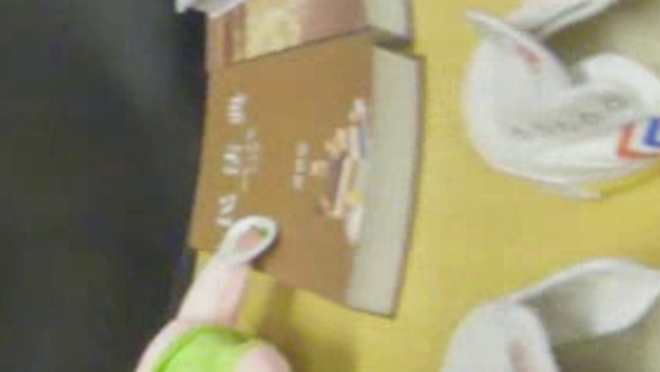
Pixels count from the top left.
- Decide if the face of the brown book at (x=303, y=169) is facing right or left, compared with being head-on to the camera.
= Left.
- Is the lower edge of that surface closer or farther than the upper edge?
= Closer.
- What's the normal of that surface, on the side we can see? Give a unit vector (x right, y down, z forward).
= (-0.85, -0.21, -0.49)
